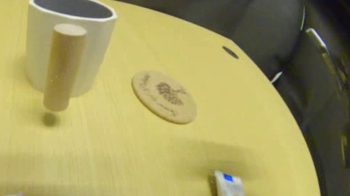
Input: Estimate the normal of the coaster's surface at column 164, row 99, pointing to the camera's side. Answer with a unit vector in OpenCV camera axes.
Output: (0.51, -0.67, -0.54)
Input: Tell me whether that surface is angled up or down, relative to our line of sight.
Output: up
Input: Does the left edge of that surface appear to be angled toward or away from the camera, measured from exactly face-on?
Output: toward the camera
